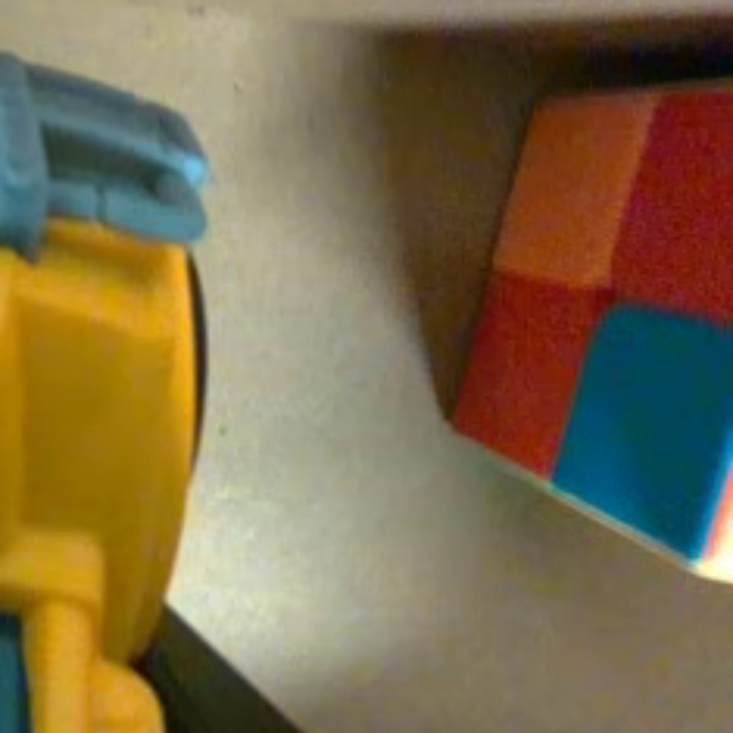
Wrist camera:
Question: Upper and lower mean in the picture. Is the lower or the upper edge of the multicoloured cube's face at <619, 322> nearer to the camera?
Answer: The lower edge.

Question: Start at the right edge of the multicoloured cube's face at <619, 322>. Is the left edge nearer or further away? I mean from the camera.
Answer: Further away.

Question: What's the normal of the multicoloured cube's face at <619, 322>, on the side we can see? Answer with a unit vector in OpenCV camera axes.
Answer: (-0.90, -0.17, -0.39)

